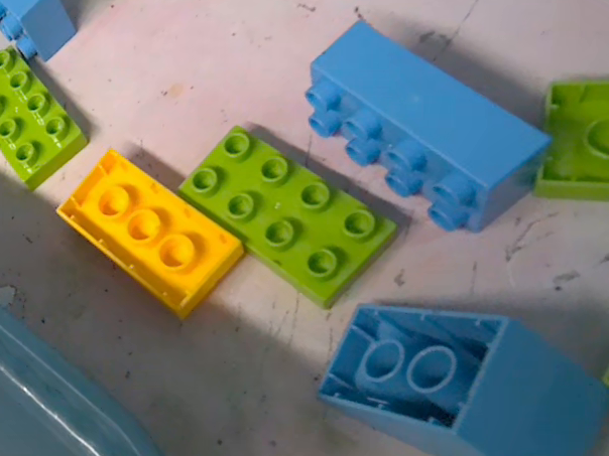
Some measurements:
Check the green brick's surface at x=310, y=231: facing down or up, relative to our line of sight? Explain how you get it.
Normal (right, down, forward): [-0.05, -0.40, -0.91]
Result: up
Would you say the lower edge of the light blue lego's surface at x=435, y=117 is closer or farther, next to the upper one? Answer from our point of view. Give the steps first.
Normal (right, down, forward): [-0.05, -0.40, -0.92]
Result: closer
